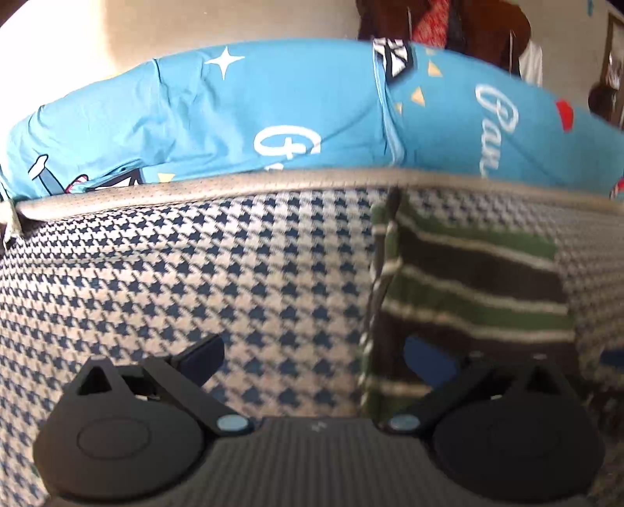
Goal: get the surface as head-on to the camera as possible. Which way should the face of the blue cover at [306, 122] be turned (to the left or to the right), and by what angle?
turn it left by 2°
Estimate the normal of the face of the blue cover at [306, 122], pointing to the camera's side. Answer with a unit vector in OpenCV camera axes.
x=0.06, y=0.43, z=-0.90
